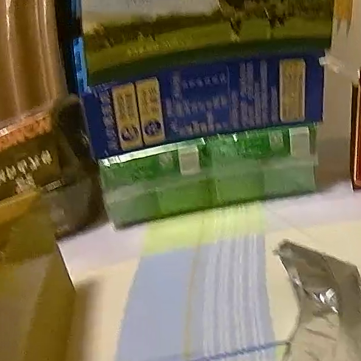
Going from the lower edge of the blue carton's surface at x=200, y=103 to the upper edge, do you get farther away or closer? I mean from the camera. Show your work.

Normal (right, down, forward): [-0.04, 0.39, -0.92]
Result: closer

